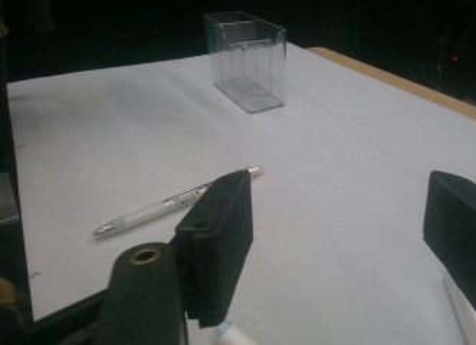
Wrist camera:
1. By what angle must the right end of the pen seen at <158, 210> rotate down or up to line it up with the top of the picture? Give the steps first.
Ends: right <214, 186>; left <92, 237>
Result: turn it down by 23°
